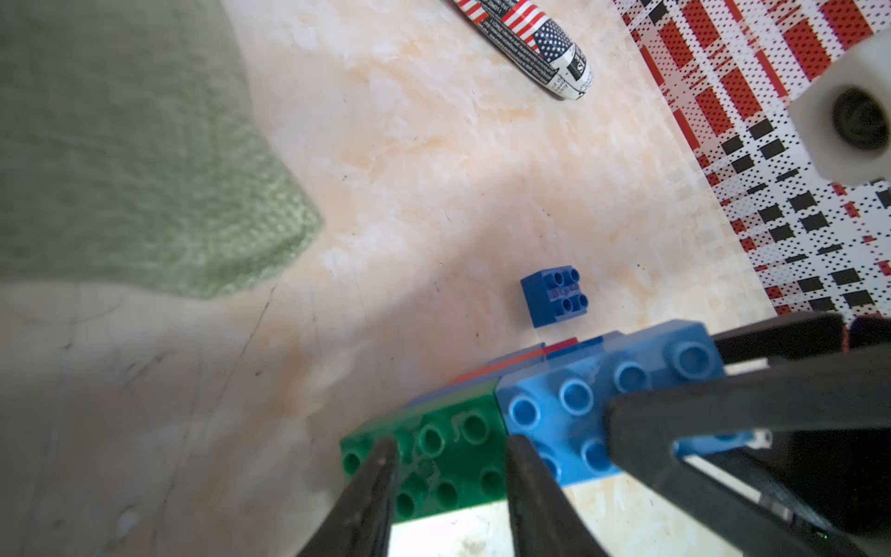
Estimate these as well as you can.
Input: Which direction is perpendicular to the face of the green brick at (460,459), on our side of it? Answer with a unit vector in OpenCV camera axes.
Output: x=-0.32, y=-0.03, z=-0.95
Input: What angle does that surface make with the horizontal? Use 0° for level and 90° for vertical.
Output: 49°.
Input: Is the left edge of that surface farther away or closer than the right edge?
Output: Farther away.
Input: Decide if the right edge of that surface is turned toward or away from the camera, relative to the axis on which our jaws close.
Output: Toward.
